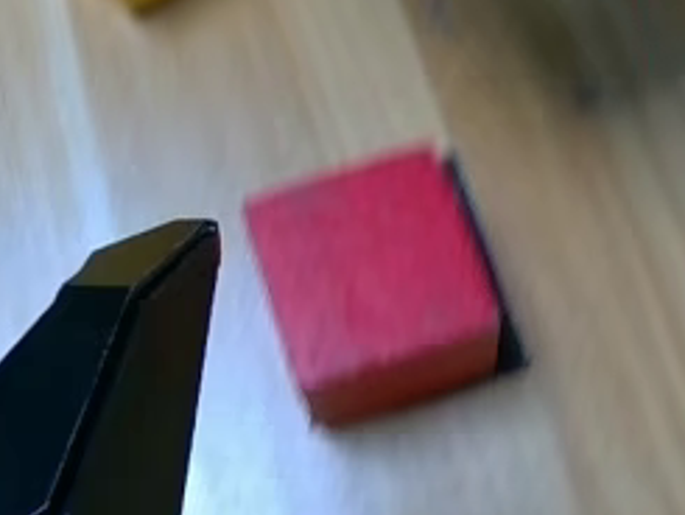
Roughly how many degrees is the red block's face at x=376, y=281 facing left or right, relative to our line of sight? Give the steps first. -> Normal (right, down, forward): [-0.08, -0.31, -0.95]
Result: 3° left
